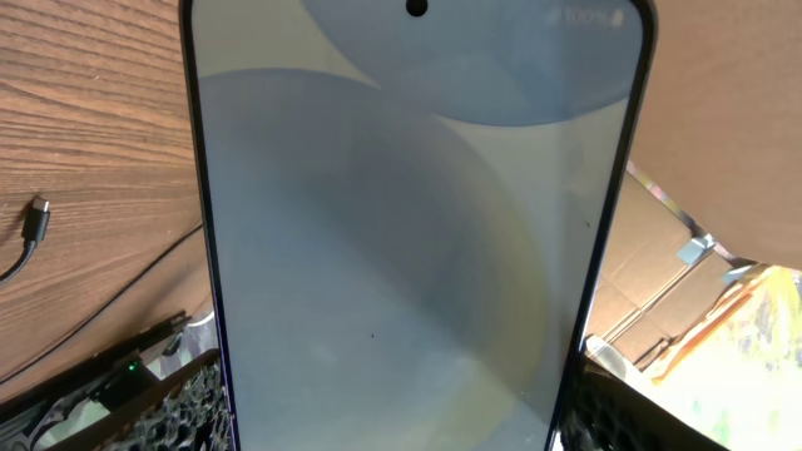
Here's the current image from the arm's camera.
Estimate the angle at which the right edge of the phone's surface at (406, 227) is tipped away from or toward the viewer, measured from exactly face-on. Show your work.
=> Normal (right, down, forward): x=-0.06, y=0.33, z=-0.94
Result: 3 deg toward the viewer
